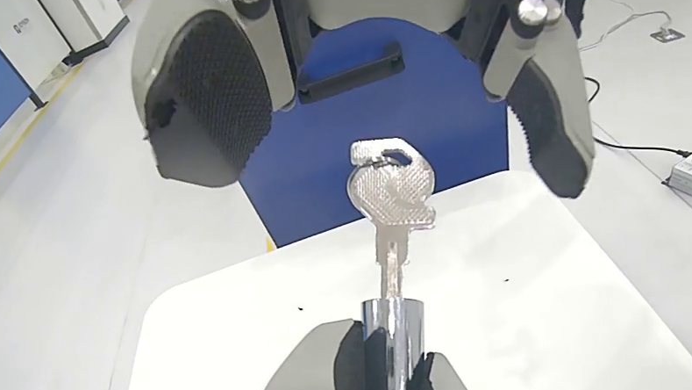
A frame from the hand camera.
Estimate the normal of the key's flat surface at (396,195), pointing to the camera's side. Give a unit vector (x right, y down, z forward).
x=-0.11, y=-0.41, z=-0.90
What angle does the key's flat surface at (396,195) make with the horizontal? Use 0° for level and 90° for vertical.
36°
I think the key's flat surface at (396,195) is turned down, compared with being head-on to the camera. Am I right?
No
